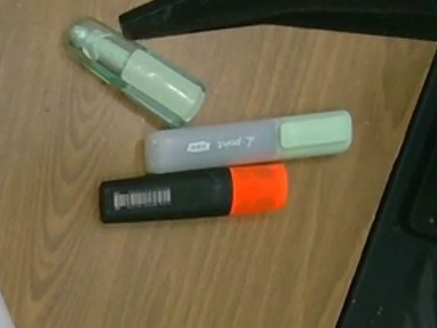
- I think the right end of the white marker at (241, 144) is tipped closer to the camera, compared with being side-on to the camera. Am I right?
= no
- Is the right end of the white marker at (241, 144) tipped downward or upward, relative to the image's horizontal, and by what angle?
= 6° up
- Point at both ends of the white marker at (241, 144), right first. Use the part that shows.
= (351, 131) and (145, 154)
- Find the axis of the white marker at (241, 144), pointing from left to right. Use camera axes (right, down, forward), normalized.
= x=0.92, y=-0.05, z=0.39
